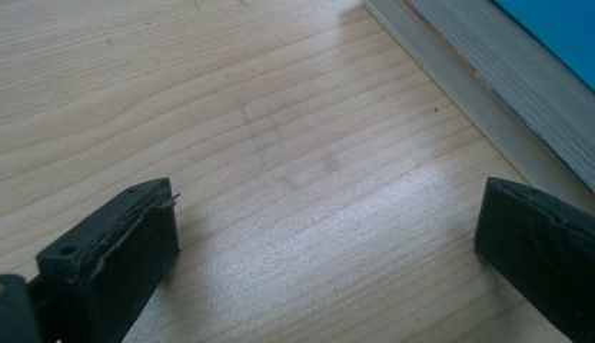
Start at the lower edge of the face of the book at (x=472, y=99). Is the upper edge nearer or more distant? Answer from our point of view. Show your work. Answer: Normal (right, down, forward): (-0.89, 0.43, -0.16)
Result: Nearer.
